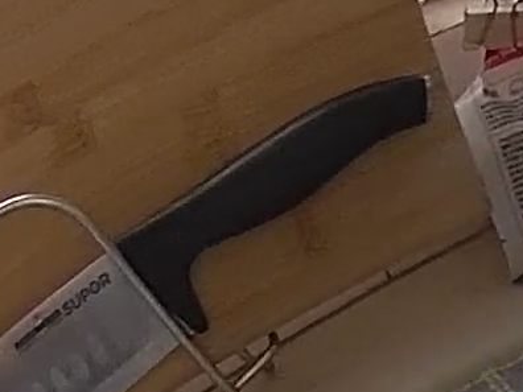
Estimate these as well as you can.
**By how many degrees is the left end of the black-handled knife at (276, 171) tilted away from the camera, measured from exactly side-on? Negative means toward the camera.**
0

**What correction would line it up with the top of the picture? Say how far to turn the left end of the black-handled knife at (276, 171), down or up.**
turn it 34° up

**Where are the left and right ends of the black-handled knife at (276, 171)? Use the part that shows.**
(134, 274) and (427, 80)

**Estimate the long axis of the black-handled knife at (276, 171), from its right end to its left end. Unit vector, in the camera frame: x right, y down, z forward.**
(-0.86, 0.51, 0.03)

